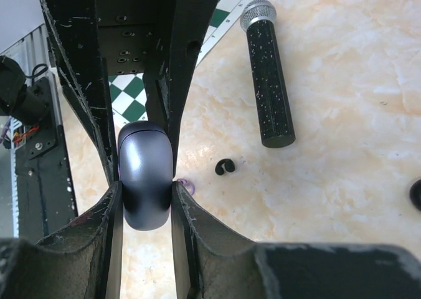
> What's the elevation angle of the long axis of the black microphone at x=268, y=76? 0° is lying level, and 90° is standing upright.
2°
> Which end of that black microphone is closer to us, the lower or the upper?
Lower
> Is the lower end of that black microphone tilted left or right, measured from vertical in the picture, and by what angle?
10° right
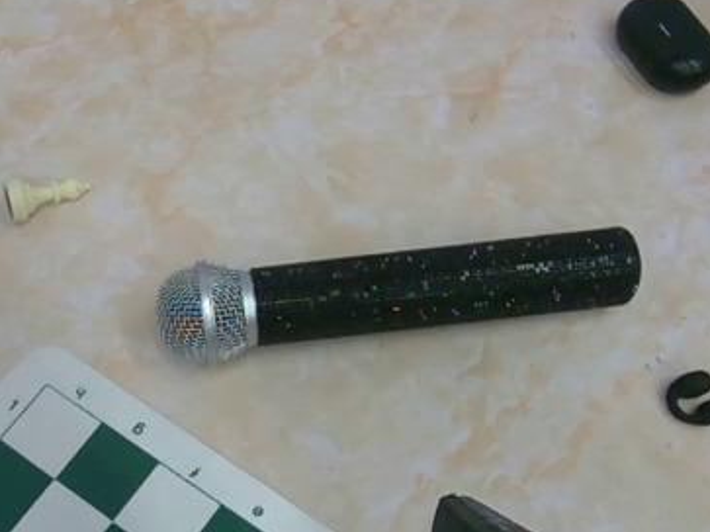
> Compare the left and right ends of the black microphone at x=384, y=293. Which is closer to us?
Left
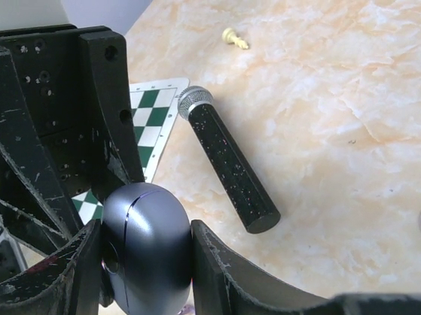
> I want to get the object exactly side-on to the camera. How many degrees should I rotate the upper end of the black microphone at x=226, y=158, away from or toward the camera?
Turn it 37° toward the camera
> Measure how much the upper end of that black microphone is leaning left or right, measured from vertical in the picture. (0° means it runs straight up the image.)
30° left
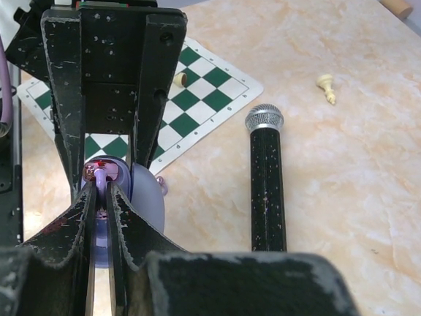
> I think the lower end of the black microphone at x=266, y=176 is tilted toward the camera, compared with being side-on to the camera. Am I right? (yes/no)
Yes
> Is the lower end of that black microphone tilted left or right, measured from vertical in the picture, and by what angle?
3° right
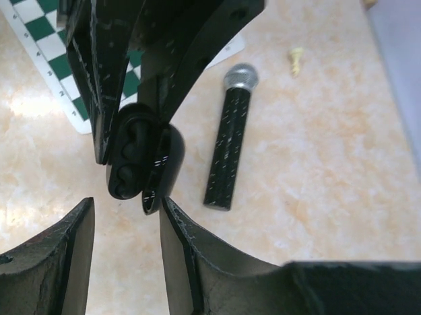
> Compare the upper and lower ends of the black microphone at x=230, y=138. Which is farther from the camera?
Upper
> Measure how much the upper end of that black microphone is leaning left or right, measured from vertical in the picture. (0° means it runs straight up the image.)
11° right
